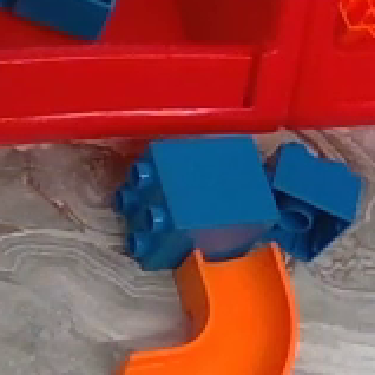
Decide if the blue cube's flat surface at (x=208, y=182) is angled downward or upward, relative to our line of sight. up
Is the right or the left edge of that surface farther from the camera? right
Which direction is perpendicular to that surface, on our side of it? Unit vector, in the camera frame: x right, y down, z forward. (0.35, -0.48, -0.81)
